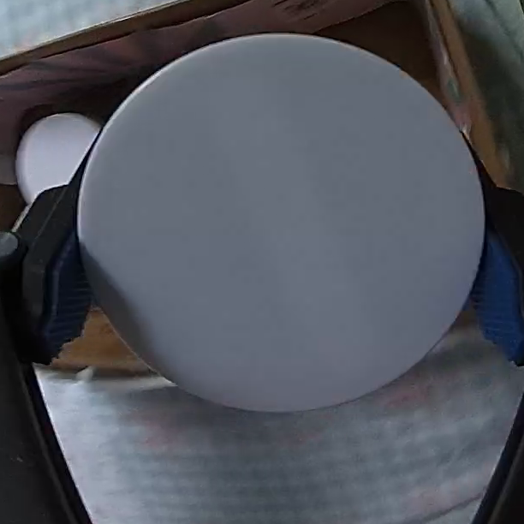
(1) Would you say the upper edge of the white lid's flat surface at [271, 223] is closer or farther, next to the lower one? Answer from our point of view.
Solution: closer
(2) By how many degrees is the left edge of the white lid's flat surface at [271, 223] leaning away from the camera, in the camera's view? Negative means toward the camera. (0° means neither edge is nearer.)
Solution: 2
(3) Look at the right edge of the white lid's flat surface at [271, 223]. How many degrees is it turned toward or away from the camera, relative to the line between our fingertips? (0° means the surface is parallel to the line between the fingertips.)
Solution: toward by 2 degrees
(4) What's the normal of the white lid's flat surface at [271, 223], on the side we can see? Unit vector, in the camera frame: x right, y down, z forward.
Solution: x=-0.06, y=0.25, z=-0.97
